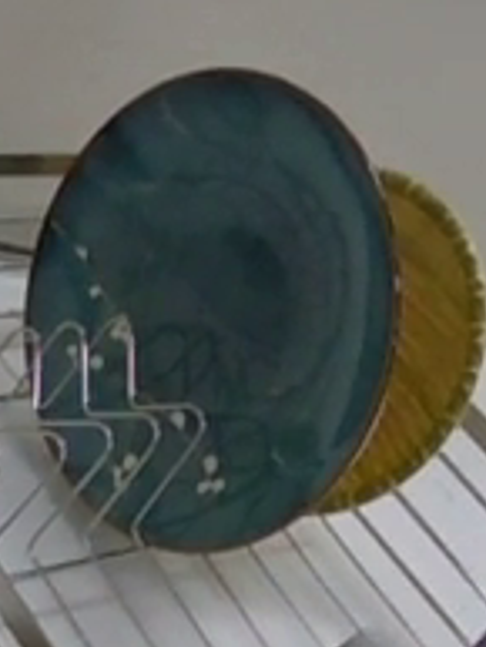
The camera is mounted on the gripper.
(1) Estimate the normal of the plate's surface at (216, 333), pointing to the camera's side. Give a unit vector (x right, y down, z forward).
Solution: x=-0.63, y=0.00, z=-0.78
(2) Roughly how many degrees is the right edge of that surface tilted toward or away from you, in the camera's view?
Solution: toward me by 40 degrees
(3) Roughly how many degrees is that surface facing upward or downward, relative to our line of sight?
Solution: downward by 1 degree
